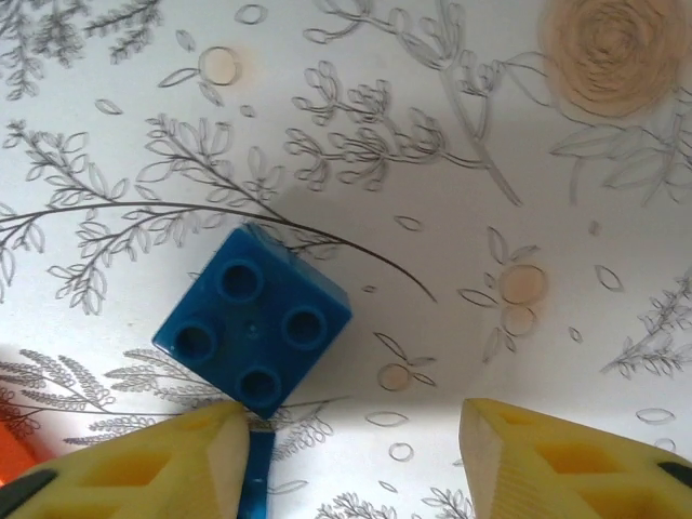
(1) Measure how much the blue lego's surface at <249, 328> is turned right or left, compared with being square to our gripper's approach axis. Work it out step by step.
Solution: Normal (right, down, forward): x=0.07, y=0.14, z=-0.99
Fingers: x=0.00, y=-0.42, z=0.91
Result: Right by 5°.
